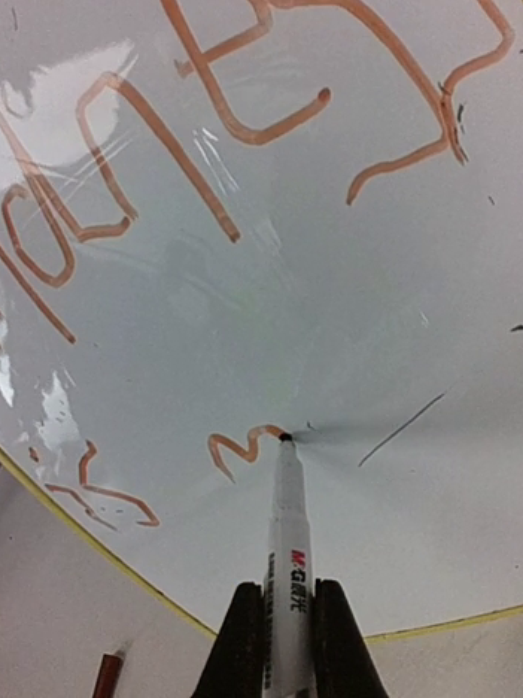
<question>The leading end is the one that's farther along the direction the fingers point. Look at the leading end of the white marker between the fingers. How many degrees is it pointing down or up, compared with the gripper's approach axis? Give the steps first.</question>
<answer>Ends: upper <289, 434>; lower <287, 697>
Axis, lower to upper (right, down, forward): (0.06, -0.34, 0.94)
Fingers: (0.05, -0.46, 0.89)
Result: down by 7 degrees</answer>
